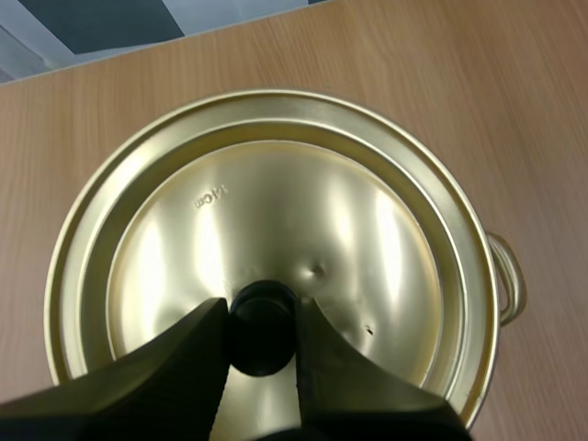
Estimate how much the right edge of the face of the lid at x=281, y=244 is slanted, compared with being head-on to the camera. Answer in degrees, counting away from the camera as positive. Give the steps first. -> Normal (right, down, forward): x=-0.06, y=-0.06, z=-1.00
Result: -5
